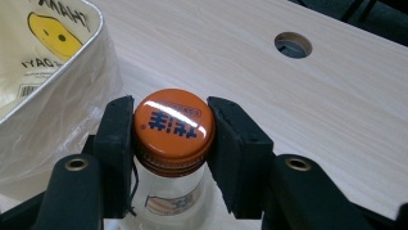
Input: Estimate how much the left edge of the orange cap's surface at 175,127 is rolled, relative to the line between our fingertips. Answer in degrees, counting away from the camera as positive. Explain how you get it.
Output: Normal (right, down, forward): (0.17, -0.59, -0.79)
Line between the fingertips: (0.98, 0.00, 0.21)
Result: 0
